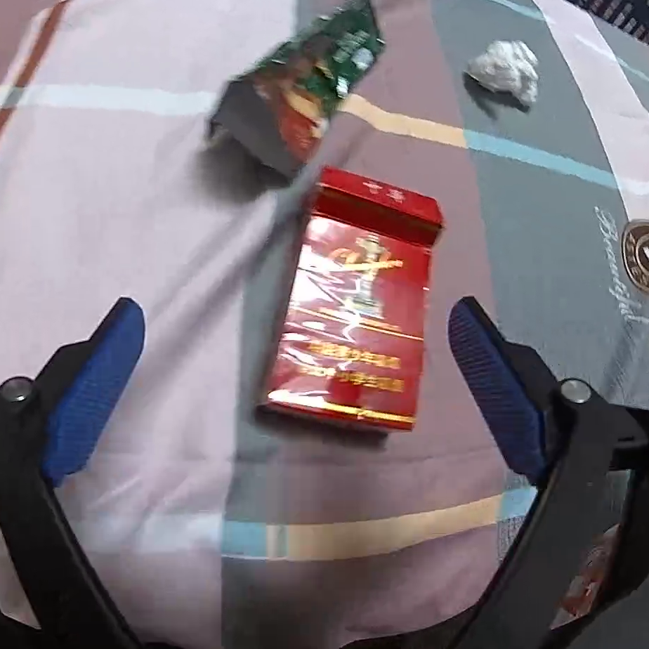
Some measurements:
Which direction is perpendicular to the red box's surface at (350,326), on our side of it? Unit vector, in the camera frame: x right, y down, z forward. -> x=0.25, y=-0.29, z=-0.93
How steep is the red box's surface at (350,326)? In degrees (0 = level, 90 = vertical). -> 4 degrees.
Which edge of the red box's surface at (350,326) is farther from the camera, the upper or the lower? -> Upper.
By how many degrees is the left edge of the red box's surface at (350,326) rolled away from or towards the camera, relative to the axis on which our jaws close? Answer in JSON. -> {"direction": "towards", "degrees": 10}
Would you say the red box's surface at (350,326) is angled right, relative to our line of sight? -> Yes.
